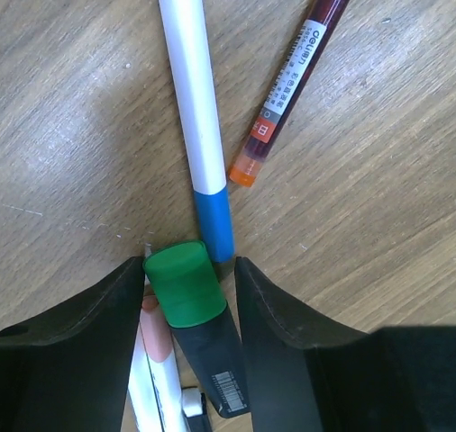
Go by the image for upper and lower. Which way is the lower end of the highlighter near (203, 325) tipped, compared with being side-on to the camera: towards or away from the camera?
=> Away.
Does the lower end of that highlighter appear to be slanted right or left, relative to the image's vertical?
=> Right.
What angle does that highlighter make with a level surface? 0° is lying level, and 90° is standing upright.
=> 7°.
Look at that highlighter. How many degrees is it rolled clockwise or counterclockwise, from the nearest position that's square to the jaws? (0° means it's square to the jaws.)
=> Counterclockwise by 21°.
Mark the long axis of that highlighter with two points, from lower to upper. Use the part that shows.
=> (239, 415) and (171, 245)
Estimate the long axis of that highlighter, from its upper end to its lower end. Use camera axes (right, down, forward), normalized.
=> x=0.29, y=0.89, z=0.34
